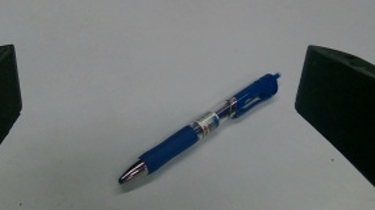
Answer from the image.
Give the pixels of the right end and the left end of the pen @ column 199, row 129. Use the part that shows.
column 281, row 76 and column 118, row 180
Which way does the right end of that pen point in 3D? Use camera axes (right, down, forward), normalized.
x=0.74, y=-0.43, z=0.53
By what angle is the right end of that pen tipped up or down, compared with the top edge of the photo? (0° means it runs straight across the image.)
33 degrees up
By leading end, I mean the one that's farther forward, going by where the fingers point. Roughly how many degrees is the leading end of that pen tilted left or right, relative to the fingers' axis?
56 degrees right
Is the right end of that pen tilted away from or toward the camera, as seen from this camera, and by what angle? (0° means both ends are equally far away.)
35 degrees away
